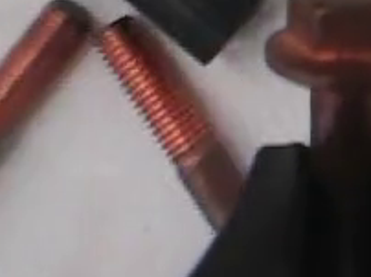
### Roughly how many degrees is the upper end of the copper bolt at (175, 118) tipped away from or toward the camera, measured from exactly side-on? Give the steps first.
Ends: upper (115, 22); lower (236, 216)
Axis, lower to upper (right, down, forward): [-0.54, -0.84, -0.10]
Result: toward by 5°

